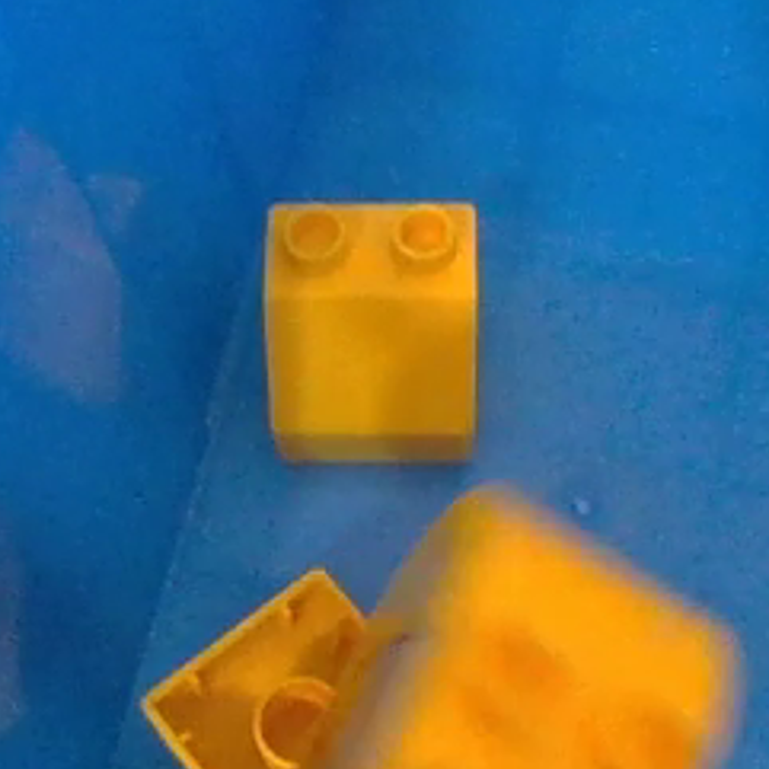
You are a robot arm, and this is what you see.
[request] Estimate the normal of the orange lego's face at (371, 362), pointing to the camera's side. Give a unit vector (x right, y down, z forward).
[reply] (0.04, 0.38, -0.93)
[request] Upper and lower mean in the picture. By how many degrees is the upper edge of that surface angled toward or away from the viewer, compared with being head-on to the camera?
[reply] toward the viewer by 21°
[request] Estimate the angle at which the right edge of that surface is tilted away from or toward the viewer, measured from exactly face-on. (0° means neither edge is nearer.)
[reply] away from the viewer by 2°
